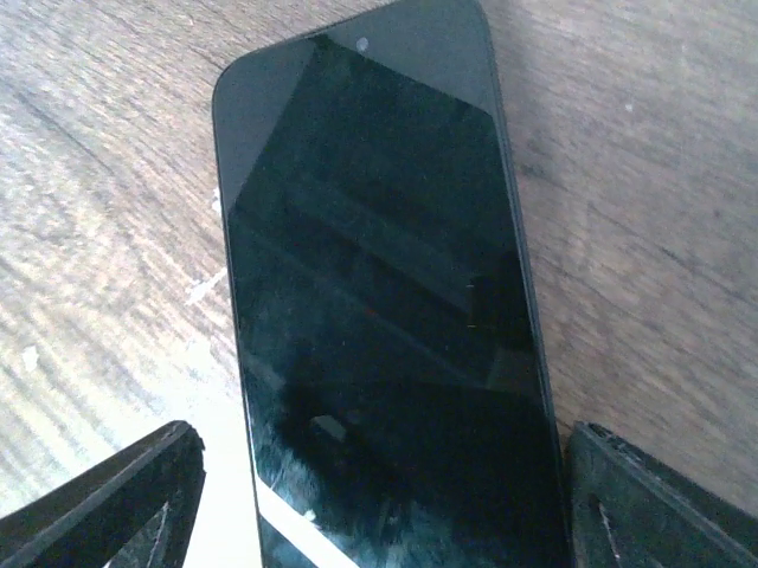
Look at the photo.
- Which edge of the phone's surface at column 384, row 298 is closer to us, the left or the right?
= right
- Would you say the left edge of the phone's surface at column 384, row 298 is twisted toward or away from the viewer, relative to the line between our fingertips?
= away
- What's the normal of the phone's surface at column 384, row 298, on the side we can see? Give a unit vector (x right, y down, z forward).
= [-0.30, -0.04, -0.95]
